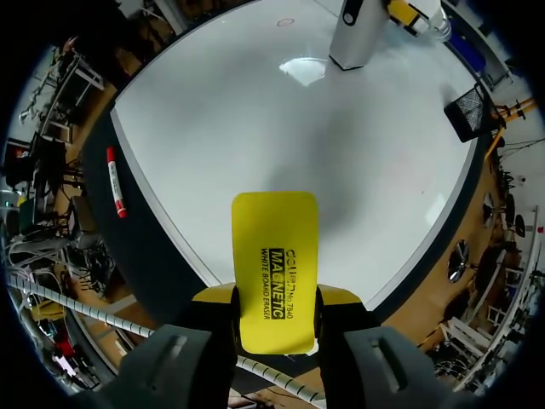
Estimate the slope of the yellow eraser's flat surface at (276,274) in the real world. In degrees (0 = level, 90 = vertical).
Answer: 4°
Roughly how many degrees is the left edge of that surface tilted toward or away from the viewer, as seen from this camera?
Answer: away by 2°
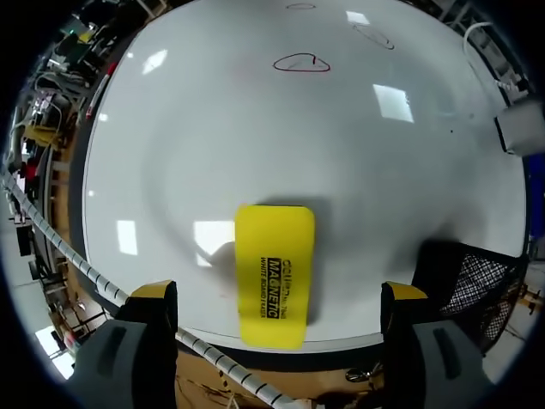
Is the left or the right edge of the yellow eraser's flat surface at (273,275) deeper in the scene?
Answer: left
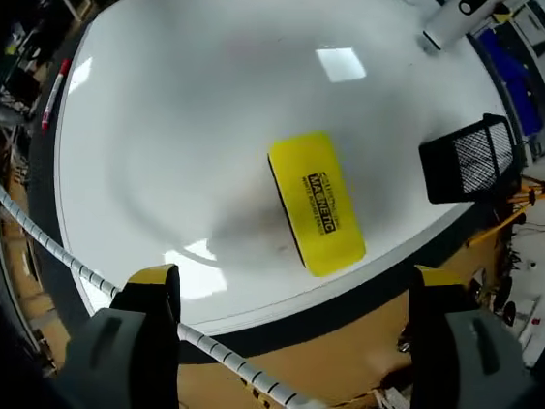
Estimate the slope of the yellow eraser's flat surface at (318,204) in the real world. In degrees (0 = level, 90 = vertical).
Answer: 4°
